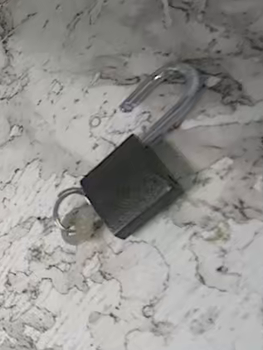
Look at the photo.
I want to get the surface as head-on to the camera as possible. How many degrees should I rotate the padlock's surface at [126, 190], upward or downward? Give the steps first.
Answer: Normal (right, down, forward): x=-0.48, y=-0.36, z=-0.80
Result: turn it downward by 23 degrees
